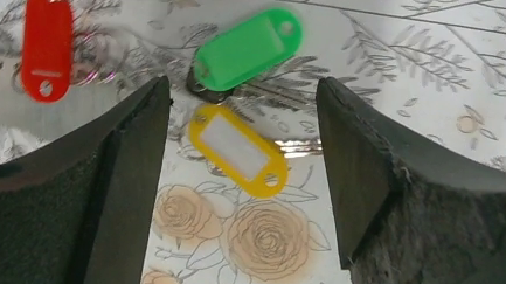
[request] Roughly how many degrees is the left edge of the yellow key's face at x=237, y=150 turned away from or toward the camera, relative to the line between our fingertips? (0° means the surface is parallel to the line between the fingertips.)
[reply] Away by 6 degrees.
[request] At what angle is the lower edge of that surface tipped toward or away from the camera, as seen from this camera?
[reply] Away by 16 degrees.
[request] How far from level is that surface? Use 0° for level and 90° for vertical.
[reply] 5 degrees.
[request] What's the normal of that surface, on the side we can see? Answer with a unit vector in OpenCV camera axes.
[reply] x=-0.10, y=0.26, z=-0.96
